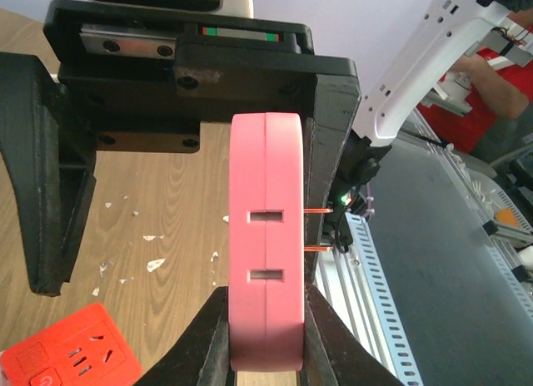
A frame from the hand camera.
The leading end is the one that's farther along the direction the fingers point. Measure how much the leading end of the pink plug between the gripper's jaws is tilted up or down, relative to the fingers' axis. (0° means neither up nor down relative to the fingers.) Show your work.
Ends: upper (265,112); lower (268,371)
Axis, lower to upper (right, down, forward): x=-0.01, y=-1.00, z=0.07
Fingers: x=0.00, y=-0.44, z=0.90
Result: Up by 60 deg.
